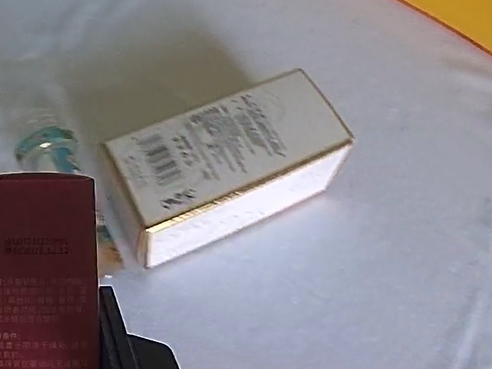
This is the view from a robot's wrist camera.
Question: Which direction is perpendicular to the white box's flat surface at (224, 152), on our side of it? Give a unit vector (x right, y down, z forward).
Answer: x=0.18, y=-0.46, z=-0.87

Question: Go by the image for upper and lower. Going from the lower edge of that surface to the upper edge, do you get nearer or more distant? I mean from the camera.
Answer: More distant

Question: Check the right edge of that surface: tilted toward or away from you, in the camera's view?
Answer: Away

